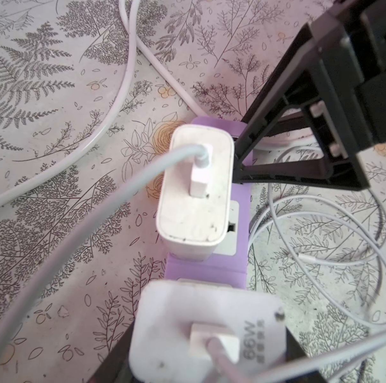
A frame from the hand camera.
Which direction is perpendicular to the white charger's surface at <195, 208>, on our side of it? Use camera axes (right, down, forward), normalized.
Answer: x=-0.04, y=-0.29, z=-0.96
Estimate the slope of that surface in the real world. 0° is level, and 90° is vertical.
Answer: 6°
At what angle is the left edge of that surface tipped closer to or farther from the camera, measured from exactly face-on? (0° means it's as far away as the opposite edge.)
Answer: 2° farther from the camera
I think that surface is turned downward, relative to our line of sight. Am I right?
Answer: nope
